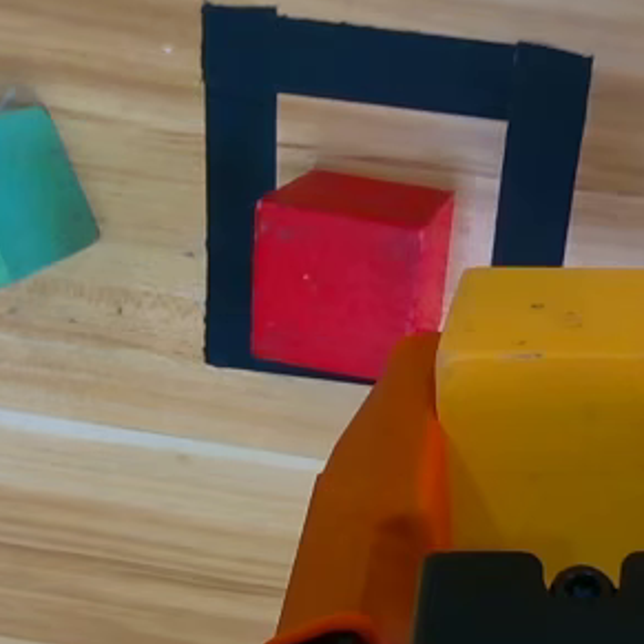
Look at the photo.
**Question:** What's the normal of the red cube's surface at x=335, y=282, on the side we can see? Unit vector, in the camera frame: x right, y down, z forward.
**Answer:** [-0.33, 0.36, -0.87]

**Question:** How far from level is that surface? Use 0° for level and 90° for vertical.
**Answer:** 1 degree

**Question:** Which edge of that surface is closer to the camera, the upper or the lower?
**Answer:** upper

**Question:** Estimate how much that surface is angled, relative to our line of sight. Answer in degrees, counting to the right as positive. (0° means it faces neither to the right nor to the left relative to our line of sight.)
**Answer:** -19

